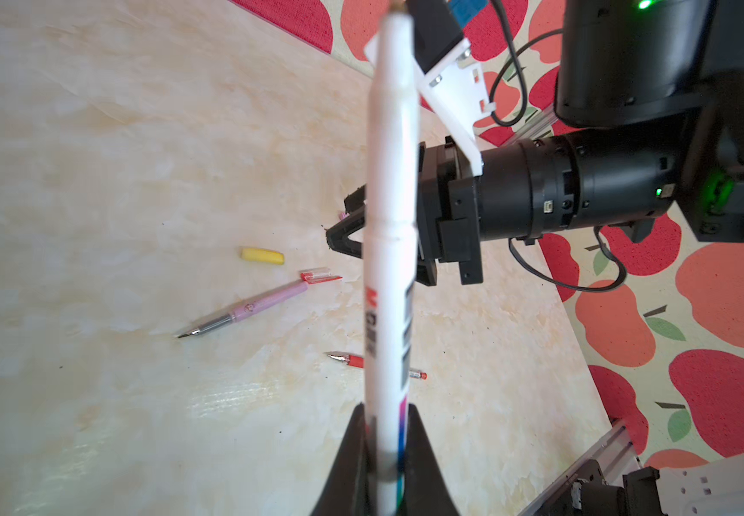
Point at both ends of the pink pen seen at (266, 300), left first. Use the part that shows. (179, 341) and (337, 267)
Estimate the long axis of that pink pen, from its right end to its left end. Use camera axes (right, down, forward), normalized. x=-0.65, y=0.31, z=-0.69
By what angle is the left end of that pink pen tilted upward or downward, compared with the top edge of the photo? Down by 25 degrees.
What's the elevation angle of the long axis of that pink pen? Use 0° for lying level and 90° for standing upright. 2 degrees.
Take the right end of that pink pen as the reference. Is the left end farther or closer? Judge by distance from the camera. Closer.
